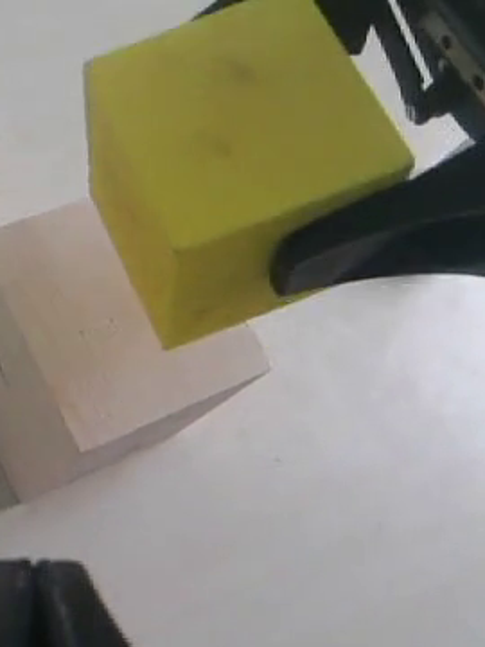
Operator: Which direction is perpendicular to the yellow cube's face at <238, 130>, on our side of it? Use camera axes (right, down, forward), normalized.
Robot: [0.07, -0.34, -0.94]
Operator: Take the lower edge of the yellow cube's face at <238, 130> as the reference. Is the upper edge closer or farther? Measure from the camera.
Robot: farther
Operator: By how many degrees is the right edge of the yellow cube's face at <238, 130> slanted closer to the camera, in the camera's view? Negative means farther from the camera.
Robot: -4
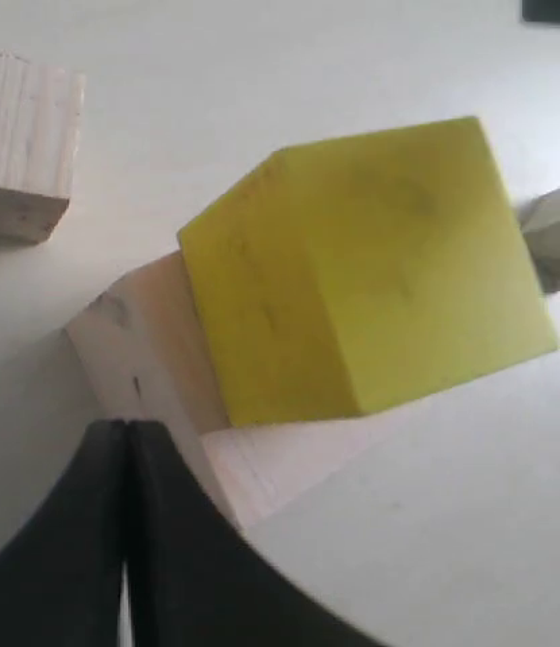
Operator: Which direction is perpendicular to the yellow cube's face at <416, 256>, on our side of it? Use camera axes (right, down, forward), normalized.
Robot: [0.51, -0.19, -0.84]
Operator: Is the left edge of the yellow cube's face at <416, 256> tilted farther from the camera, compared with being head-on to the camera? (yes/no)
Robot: no
